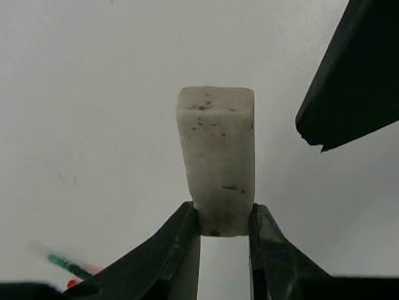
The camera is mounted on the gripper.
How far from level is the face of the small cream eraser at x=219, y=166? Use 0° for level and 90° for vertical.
36°
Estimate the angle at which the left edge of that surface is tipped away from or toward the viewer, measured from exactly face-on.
8° away from the viewer
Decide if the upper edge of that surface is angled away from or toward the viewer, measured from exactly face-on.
toward the viewer
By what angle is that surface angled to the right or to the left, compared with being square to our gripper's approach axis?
4° to the left
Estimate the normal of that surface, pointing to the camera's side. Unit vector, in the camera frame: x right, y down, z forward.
[-0.13, 0.68, -0.72]
